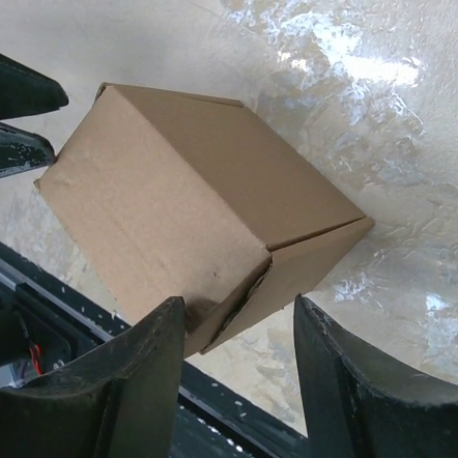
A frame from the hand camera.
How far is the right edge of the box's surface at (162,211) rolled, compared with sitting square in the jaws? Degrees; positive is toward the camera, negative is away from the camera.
23
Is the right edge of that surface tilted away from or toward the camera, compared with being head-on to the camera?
toward
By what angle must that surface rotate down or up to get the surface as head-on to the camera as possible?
turn it 12 degrees down
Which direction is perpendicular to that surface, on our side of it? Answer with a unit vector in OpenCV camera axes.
[-0.42, -0.14, -0.90]
